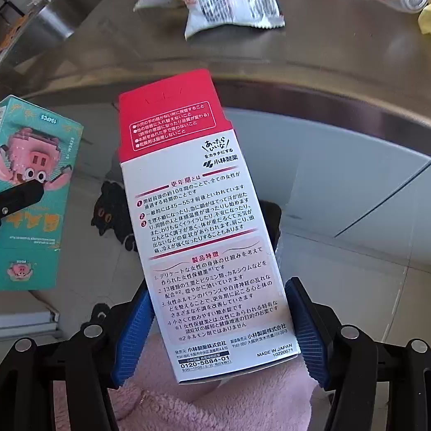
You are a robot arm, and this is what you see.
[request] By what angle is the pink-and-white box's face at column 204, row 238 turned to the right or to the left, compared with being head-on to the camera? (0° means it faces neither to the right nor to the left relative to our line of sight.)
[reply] 6° left
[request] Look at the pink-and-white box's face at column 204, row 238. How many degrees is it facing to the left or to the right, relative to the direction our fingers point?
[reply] 3° left
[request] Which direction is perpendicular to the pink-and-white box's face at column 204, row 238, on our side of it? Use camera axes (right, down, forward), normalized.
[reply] x=-0.06, y=-0.17, z=-0.98
